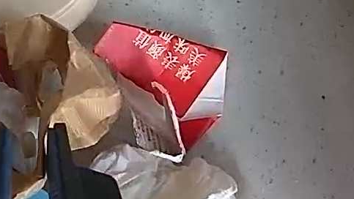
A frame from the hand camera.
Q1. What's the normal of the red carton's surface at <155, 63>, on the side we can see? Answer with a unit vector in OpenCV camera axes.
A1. [0.23, 0.18, -0.96]

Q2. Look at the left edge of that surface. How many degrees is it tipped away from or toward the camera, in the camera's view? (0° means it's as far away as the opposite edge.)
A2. 11 degrees toward

